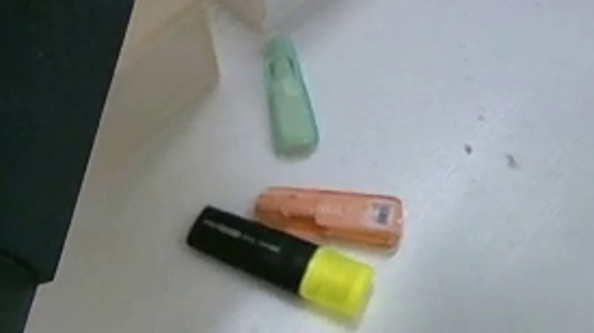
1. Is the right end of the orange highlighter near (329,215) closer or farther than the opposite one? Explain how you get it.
Ends: right (402,226); left (255,204)
Axis, left to right (right, down, forward): x=0.95, y=0.15, z=-0.26
Result: closer
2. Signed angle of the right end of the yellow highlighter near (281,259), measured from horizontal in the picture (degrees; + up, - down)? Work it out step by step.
Ends: right (368,297); left (194,221)
Result: -24
